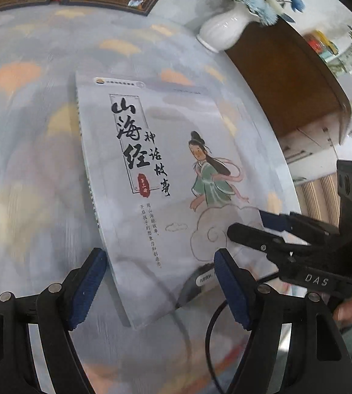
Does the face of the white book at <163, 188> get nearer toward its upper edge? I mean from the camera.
nope
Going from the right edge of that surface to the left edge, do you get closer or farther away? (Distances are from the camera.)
closer
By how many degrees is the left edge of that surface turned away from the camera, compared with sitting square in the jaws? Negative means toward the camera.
-27
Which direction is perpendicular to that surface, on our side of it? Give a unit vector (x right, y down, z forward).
(0.54, -0.27, -0.79)
